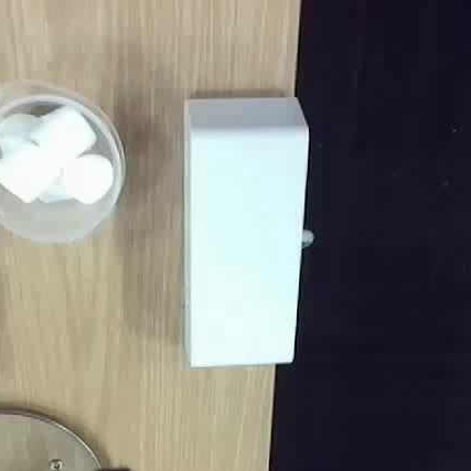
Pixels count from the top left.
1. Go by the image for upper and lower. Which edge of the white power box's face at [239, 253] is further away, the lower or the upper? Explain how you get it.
Normal (right, down, forward): (0.15, 0.29, -0.95)
Result: lower
